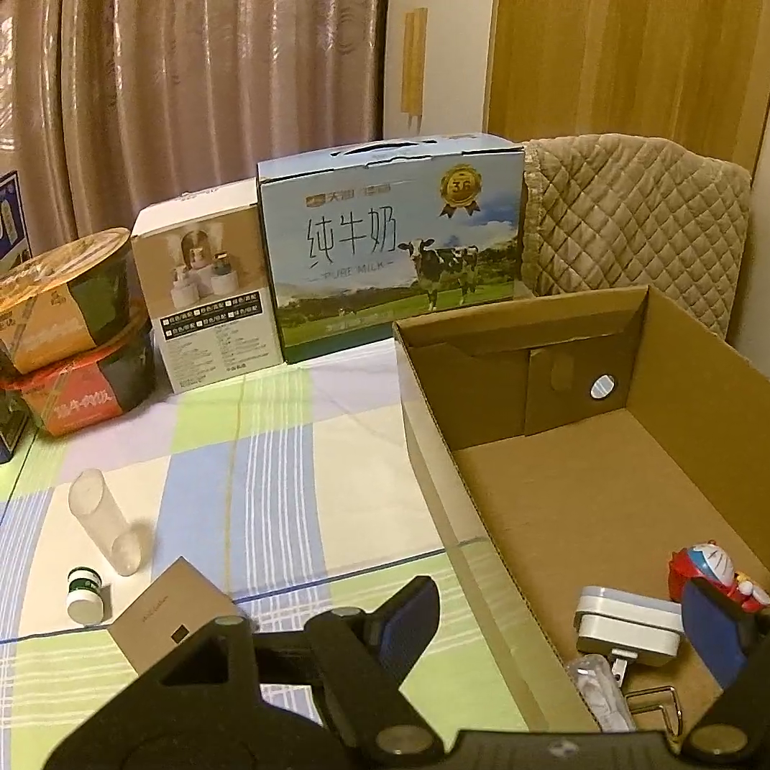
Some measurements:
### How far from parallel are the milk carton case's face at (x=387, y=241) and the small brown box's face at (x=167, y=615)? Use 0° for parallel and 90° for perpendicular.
87 degrees

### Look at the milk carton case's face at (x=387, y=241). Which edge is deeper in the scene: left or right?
the right edge

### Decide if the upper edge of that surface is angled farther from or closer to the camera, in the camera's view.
closer to the camera

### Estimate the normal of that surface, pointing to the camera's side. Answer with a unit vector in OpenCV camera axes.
[0.28, 0.52, -0.81]

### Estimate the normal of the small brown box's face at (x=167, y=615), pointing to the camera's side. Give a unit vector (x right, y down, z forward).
[-0.19, -0.83, -0.52]

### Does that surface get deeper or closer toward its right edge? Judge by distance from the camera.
closer

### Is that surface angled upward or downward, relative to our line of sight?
upward

